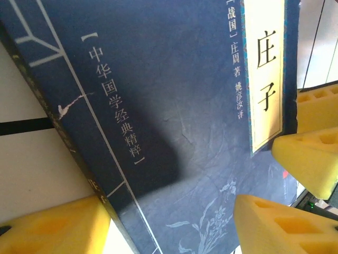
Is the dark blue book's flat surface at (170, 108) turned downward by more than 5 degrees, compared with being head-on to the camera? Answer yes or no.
Yes.
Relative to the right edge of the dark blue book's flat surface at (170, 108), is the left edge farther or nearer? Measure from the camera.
Nearer.
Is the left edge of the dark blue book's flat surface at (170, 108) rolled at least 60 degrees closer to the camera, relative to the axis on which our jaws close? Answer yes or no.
No.
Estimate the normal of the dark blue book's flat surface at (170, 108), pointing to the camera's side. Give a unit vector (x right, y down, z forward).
x=0.58, y=0.29, z=-0.76
